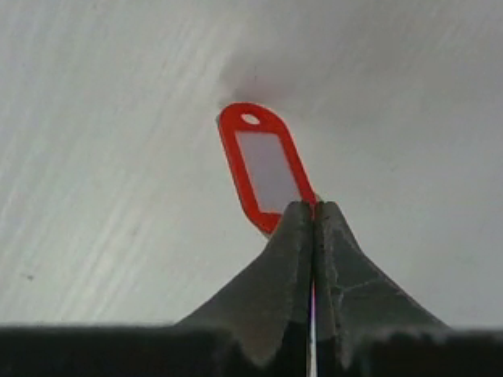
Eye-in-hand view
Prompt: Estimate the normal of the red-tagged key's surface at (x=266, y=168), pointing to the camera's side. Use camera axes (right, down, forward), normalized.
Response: [0.20, -0.73, -0.66]

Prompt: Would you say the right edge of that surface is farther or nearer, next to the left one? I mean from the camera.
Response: farther

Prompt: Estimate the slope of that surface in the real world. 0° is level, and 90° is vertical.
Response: 88°

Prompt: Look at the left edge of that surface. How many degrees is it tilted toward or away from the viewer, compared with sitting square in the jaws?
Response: 15° toward

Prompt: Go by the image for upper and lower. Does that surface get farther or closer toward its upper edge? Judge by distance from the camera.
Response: farther

